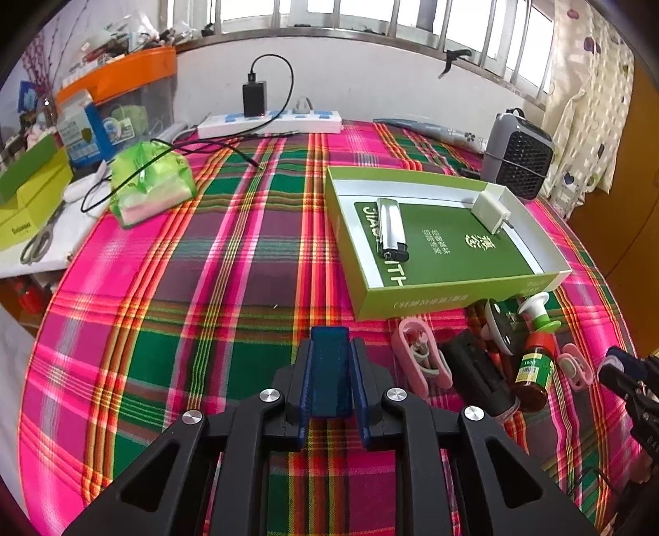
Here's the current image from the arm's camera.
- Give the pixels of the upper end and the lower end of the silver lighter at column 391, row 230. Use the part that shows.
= column 387, row 197 and column 394, row 263
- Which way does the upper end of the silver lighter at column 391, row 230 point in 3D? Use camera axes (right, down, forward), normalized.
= [0.10, -0.75, 0.65]
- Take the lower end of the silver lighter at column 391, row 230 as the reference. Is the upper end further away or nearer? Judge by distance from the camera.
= Further away
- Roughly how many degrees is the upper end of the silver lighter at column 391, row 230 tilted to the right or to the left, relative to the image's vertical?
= Left by 7 degrees
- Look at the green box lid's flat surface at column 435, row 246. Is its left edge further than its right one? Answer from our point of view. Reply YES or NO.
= NO
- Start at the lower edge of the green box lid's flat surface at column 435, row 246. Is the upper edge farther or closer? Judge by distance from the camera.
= Farther
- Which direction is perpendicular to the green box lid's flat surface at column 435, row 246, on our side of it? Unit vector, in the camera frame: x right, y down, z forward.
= [0.09, -0.65, -0.76]
